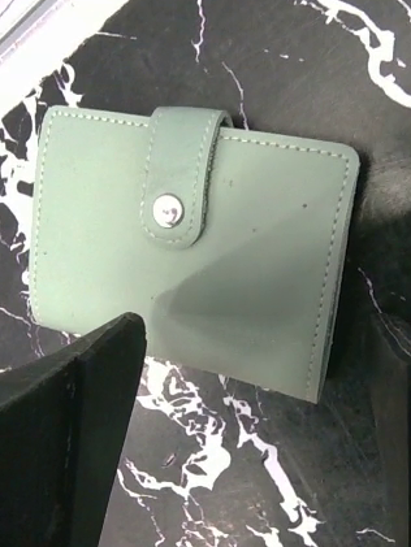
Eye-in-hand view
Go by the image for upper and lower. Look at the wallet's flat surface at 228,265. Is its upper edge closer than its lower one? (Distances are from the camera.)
Yes.
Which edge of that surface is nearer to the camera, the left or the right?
Right.
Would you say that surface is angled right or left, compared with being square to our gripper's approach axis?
Left.
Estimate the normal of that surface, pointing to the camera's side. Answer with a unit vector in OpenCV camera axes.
x=-0.40, y=0.18, z=-0.90
